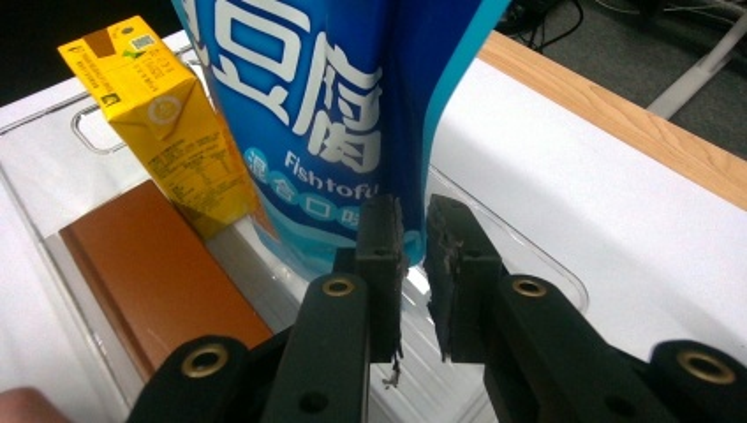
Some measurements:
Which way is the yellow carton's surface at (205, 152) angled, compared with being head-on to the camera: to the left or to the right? Right
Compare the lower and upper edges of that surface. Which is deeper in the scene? Lower
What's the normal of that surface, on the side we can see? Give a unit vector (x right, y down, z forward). [0.68, 0.61, -0.40]
